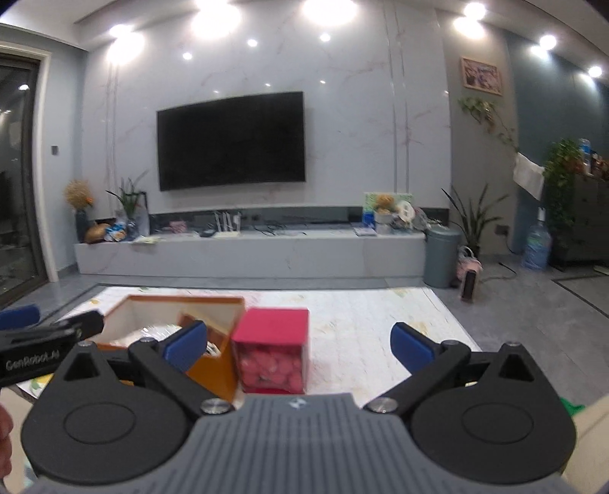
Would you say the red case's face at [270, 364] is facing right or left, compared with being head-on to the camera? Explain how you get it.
Normal (right, down, forward): (-0.07, 0.20, -0.98)
Result: Left
